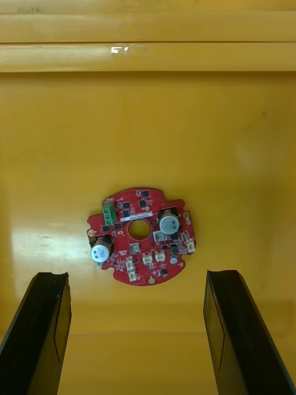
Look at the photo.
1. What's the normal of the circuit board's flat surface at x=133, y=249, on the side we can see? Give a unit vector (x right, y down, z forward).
x=-0.04, y=0.34, z=-0.94
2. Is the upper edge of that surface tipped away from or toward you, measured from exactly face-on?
toward me
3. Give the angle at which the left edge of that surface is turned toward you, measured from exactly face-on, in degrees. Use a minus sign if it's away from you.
-5
